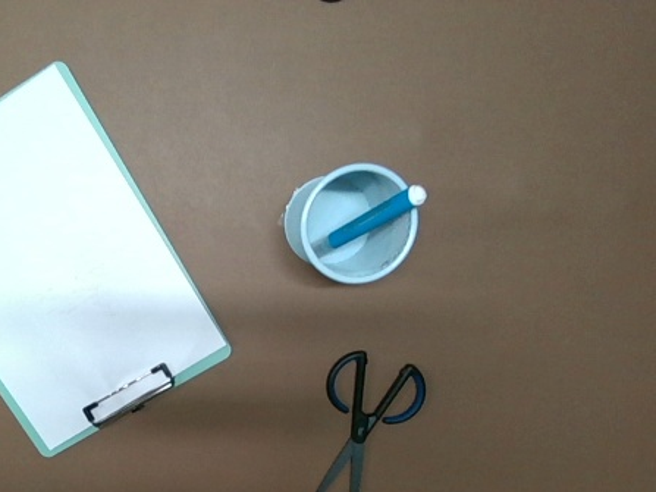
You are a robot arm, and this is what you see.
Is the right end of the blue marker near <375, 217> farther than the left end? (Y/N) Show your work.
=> Ends: right <425, 190>; left <329, 243>
Axis, left to right (right, down, forward): x=0.62, y=-0.33, z=-0.71
Result: N
